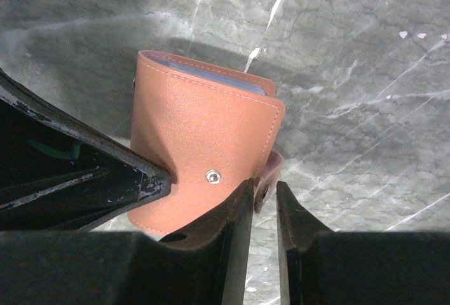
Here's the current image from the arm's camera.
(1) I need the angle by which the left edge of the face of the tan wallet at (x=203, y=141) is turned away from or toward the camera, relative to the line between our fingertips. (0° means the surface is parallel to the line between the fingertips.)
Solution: 0 degrees.
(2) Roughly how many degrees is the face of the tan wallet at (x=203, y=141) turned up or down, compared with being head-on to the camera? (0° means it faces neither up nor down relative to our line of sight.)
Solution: 25 degrees down.
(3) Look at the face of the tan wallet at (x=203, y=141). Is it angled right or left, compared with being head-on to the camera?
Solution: Left.
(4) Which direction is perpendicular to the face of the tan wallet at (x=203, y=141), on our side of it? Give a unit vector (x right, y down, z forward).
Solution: [-0.17, 0.45, -0.88]
